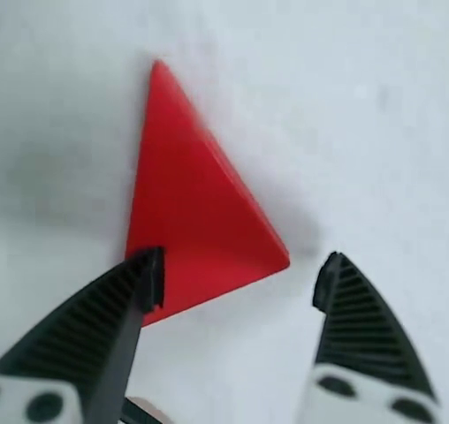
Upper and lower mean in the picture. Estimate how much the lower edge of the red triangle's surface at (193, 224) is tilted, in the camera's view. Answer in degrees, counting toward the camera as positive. -33
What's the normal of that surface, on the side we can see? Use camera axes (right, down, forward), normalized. (-0.04, 0.52, -0.86)
